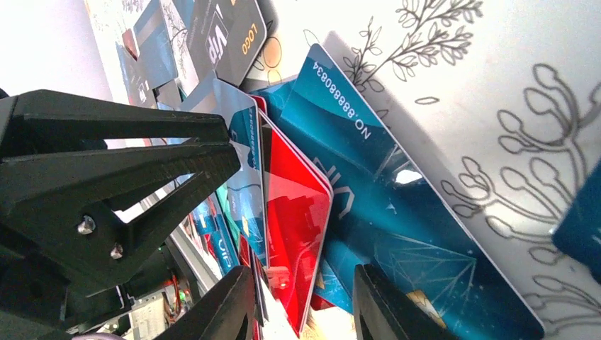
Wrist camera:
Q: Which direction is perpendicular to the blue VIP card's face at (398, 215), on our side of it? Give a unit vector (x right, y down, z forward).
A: [-0.77, 0.26, -0.58]
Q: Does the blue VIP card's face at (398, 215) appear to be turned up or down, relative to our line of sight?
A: down
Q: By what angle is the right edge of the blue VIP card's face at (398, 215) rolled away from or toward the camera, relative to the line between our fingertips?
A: toward by 49 deg
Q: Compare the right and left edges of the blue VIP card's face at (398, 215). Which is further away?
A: left
